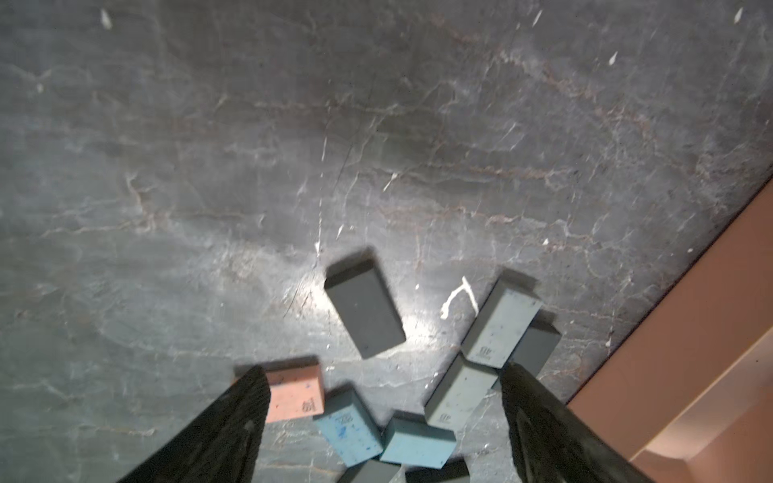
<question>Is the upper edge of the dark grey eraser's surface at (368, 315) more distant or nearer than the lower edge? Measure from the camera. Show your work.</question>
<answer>Normal (right, down, forward): x=0.13, y=0.39, z=-0.91
Result: nearer</answer>
